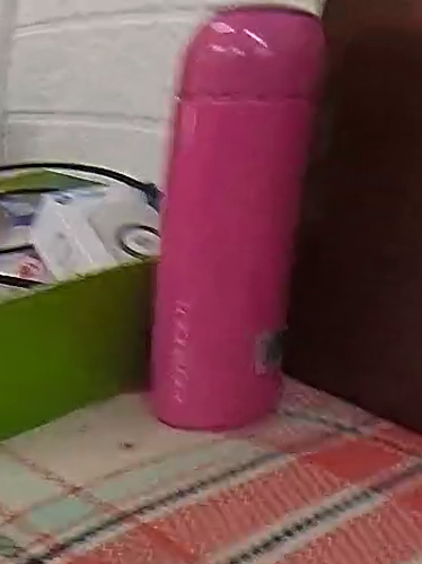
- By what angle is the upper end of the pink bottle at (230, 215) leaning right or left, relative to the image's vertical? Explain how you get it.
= Ends: upper (273, 6); lower (207, 430)
Result: 9° right
